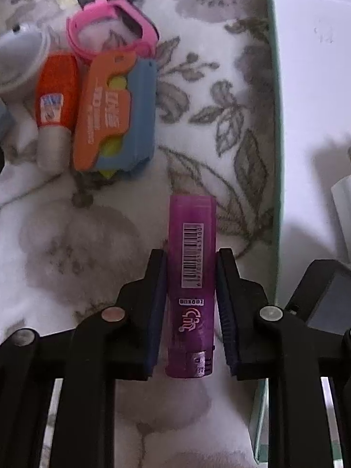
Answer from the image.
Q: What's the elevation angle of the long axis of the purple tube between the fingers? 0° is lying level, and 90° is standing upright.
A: 3 degrees
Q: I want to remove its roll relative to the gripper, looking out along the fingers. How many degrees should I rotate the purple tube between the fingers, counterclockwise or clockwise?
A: 0 degrees
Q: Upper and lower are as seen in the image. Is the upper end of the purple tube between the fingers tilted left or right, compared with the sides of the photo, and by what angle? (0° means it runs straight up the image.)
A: 0 degrees
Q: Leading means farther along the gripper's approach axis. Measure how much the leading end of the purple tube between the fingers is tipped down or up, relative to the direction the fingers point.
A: 61 degrees up
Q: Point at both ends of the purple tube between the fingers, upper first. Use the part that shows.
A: x=192, y=195 and x=191, y=378
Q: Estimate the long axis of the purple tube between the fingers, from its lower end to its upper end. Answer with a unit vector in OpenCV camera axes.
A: x=0.01, y=-1.00, z=0.06
